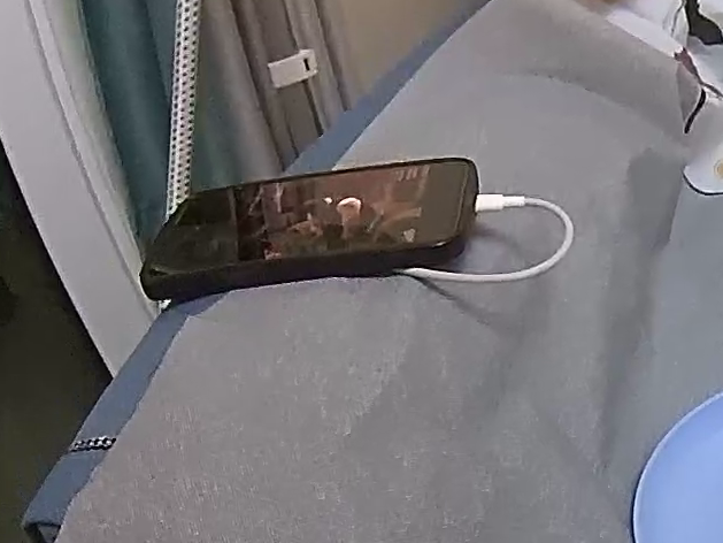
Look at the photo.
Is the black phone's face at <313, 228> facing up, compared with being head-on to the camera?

Yes

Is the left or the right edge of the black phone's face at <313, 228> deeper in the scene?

Left

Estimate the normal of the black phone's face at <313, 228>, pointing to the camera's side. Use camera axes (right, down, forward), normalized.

x=-0.20, y=-0.81, z=-0.56

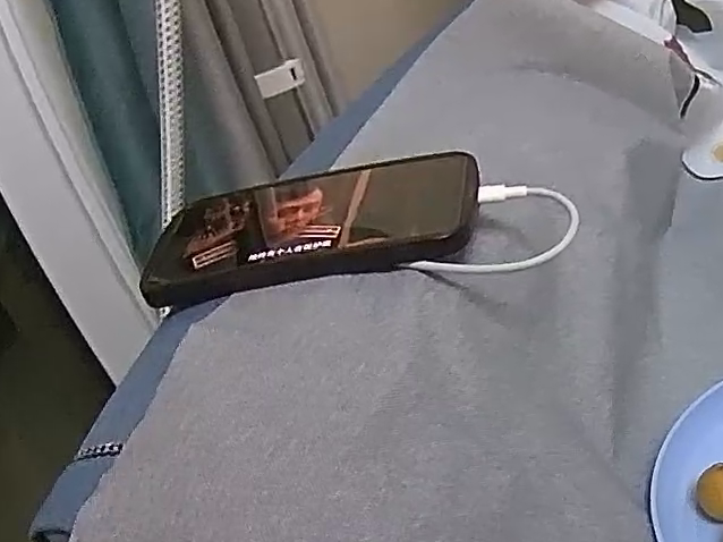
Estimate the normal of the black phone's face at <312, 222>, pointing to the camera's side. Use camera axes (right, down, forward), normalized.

x=-0.25, y=-0.80, z=-0.55

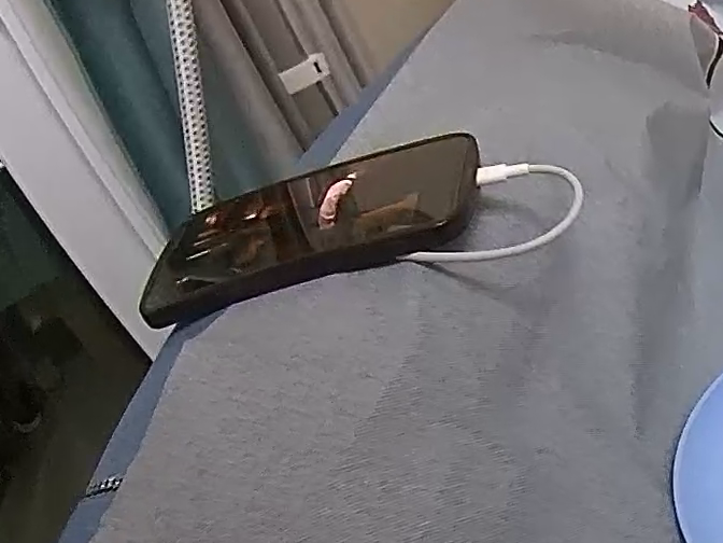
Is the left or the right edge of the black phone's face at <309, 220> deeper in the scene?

Left

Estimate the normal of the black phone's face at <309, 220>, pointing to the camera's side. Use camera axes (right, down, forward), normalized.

x=-0.36, y=-0.75, z=-0.55

